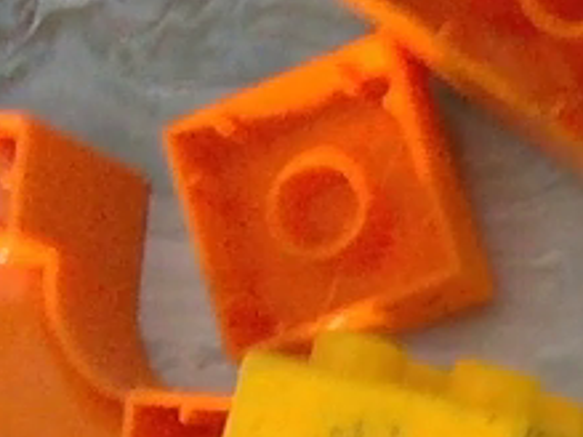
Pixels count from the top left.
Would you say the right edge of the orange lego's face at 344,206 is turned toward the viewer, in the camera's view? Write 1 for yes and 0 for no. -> 1
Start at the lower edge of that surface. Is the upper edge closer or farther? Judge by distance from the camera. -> Farther.
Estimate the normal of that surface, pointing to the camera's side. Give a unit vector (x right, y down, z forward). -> x=-0.56, y=-0.27, z=-0.78
